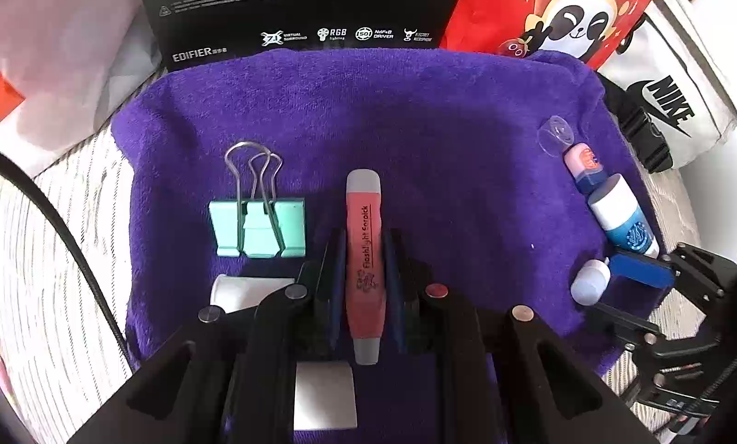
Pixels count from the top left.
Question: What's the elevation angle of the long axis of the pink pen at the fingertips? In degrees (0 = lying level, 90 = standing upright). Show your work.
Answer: Ends: upper (363, 169); lower (366, 364)
Axis, lower to upper (right, down, forward): (-0.02, -0.96, 0.26)
Up: (0.18, -0.27, -0.95)
Result: 1°

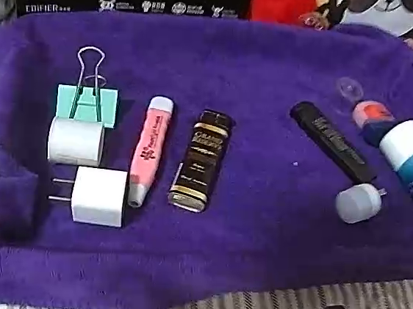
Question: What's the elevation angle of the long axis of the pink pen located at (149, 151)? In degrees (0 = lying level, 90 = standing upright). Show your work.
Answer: Ends: upper (164, 97); lower (133, 206)
Axis, lower to upper (right, down, forward): (0.14, -0.76, 0.63)
Up: (0.18, -0.63, -0.76)
Result: 1°

